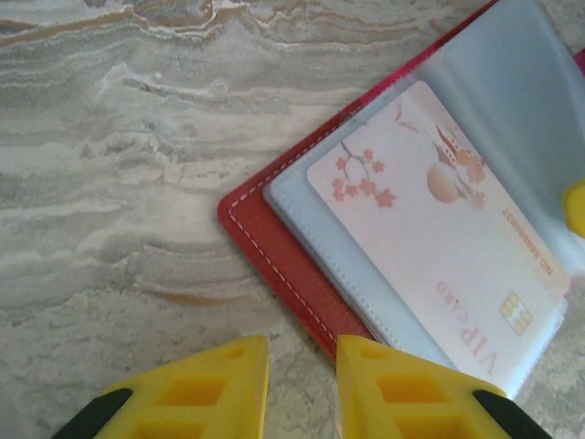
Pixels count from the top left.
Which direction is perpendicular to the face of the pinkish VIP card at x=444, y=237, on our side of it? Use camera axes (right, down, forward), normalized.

x=0.32, y=-0.20, z=-0.93

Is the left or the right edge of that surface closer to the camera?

The left edge

